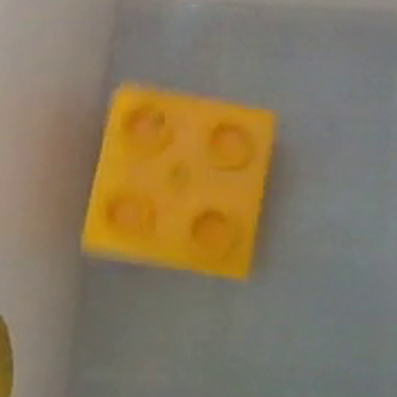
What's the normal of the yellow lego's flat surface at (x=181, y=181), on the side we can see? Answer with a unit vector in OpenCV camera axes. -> [-0.01, -0.11, -0.99]
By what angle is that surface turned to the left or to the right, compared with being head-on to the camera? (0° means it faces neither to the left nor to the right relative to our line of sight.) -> Left by 2°.
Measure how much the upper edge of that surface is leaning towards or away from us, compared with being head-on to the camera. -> Away by 7°.
